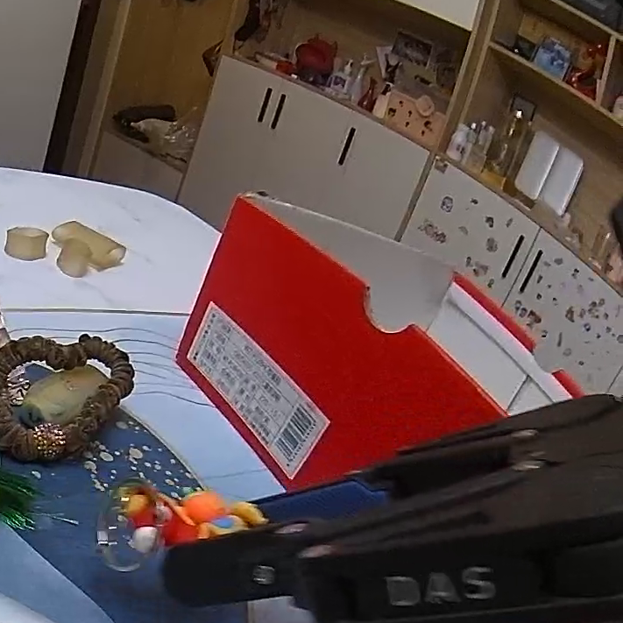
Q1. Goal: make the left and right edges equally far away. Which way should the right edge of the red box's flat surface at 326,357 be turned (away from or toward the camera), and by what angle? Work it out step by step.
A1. Normal (right, down, forward): x=-0.59, y=-0.06, z=-0.81
Result: turn it 35 degrees away from the camera

